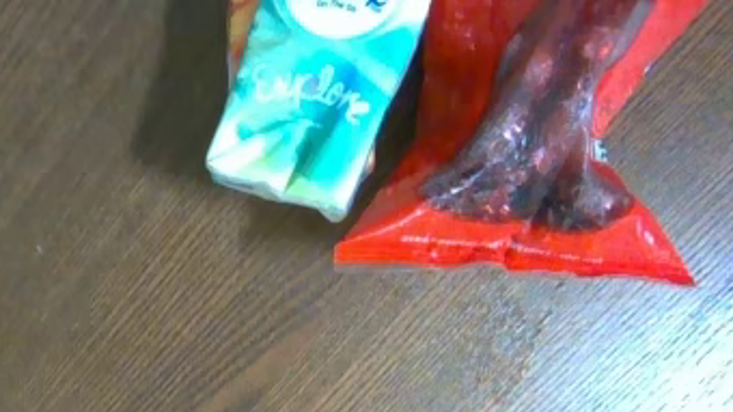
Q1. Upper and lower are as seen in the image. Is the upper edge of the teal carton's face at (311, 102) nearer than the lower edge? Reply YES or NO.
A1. NO

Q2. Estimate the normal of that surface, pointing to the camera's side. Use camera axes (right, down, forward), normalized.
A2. x=0.09, y=-0.18, z=-0.98

